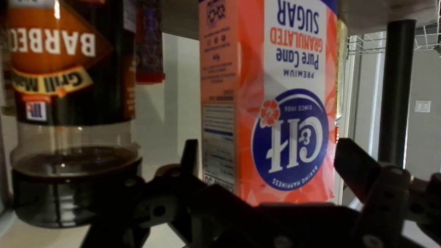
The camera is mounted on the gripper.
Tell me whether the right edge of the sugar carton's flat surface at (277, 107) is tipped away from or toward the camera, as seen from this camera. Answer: away
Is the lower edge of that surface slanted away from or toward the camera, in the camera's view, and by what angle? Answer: away by 1°
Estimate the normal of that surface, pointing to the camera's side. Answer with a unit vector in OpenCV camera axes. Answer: [0.58, 0.07, -0.81]
